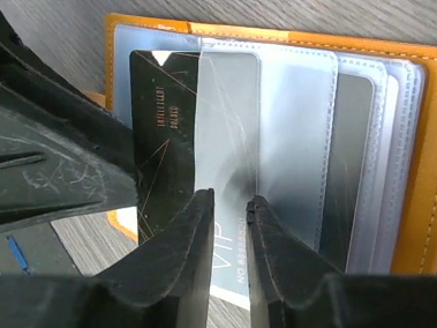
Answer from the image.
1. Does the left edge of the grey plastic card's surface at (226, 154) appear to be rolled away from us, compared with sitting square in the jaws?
yes
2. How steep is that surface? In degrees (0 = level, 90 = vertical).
12 deg
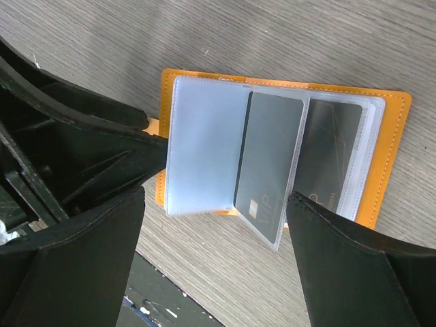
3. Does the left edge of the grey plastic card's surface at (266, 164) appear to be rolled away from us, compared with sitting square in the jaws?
yes
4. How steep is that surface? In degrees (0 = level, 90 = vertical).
42 deg
